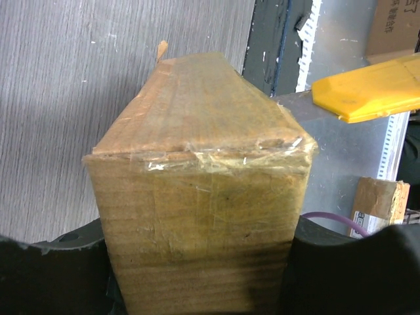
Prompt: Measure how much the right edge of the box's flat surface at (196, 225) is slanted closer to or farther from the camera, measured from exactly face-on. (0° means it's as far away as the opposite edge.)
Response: Farther by 1 degree.

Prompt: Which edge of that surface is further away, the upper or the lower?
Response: Lower.

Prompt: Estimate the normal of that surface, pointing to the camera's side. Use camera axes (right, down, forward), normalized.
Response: (0.06, 0.42, -0.91)

